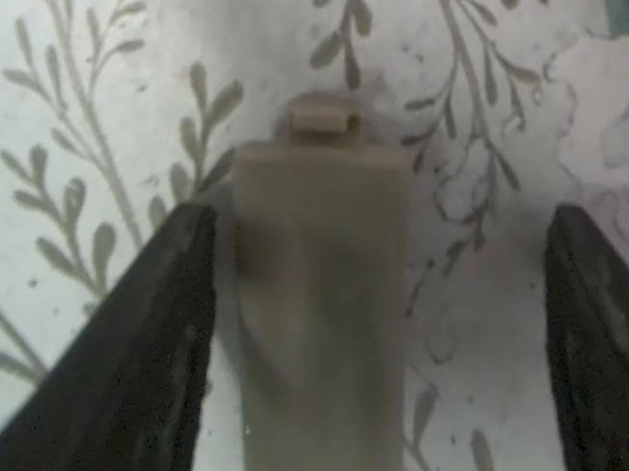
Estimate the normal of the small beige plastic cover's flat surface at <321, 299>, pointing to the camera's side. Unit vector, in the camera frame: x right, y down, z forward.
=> [-0.11, 0.56, -0.82]
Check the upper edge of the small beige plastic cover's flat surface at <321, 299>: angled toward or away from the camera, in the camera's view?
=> toward
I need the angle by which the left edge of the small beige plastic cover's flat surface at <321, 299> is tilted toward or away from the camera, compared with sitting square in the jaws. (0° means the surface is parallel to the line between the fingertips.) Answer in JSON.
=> {"direction": "away", "degrees": 2}
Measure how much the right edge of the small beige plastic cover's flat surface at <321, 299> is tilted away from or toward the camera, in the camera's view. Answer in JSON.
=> {"direction": "toward", "degrees": 7}
